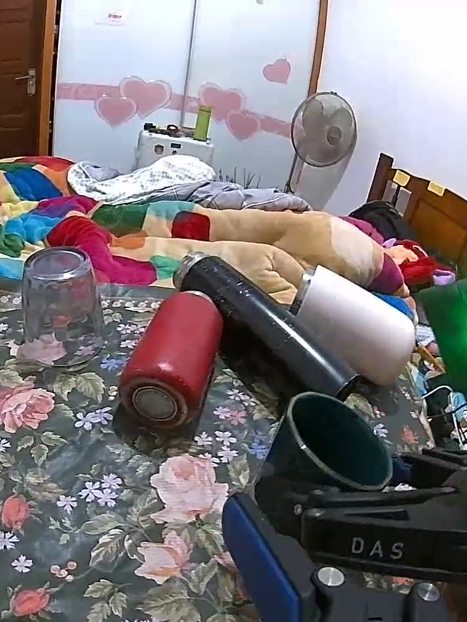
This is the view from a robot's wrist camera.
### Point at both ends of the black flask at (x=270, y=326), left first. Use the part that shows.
(x=186, y=256) and (x=348, y=403)

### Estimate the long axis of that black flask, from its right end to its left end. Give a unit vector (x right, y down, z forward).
(-0.66, -0.57, 0.49)

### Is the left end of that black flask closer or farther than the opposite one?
Farther

